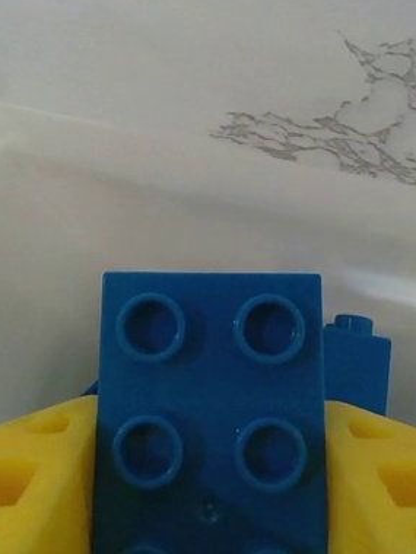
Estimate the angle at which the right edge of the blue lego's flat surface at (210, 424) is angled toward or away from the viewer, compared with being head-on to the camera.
toward the viewer by 3 deg

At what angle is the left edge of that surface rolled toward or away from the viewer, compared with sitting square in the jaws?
away from the viewer by 2 deg

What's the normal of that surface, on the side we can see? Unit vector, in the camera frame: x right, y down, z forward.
x=-0.05, y=-0.07, z=-1.00

